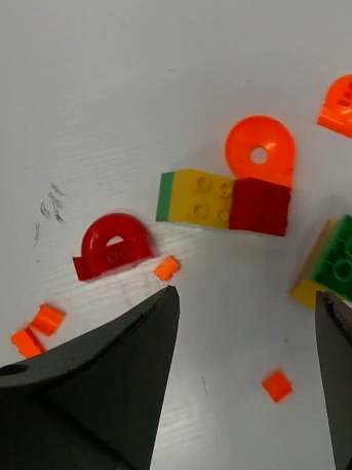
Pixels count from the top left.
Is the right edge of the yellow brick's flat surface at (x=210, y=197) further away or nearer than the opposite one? further away
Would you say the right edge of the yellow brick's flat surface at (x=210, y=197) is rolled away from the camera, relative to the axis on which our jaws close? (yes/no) yes
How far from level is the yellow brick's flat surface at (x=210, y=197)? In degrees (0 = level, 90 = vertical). 26 deg
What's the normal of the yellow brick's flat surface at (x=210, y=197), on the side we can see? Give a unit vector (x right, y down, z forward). x=0.34, y=0.10, z=-0.94
